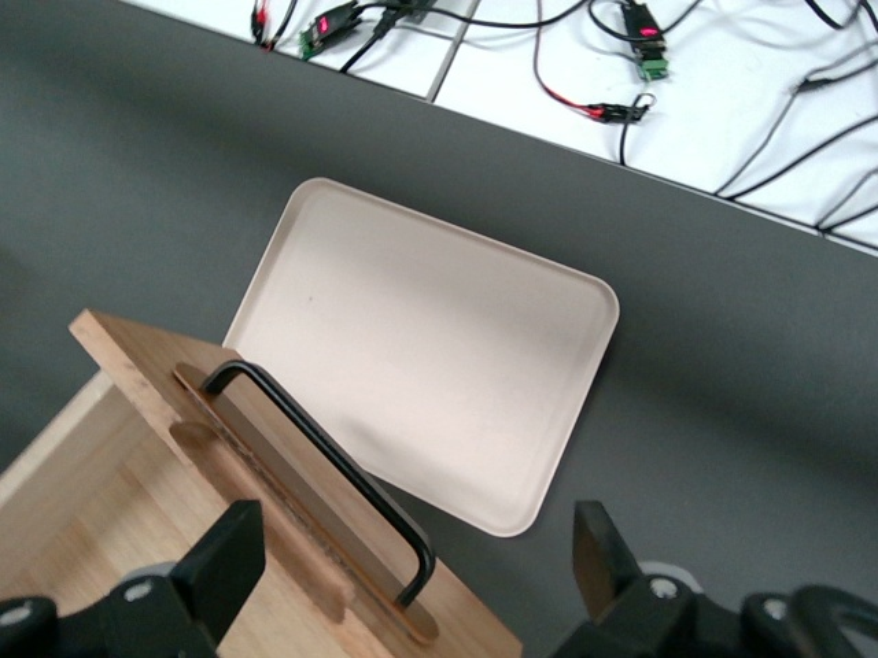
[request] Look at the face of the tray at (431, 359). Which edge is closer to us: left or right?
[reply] right
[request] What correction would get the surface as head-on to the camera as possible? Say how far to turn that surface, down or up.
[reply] turn it 6° down
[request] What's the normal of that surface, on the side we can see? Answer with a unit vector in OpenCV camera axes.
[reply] [-0.20, -0.16, -0.97]
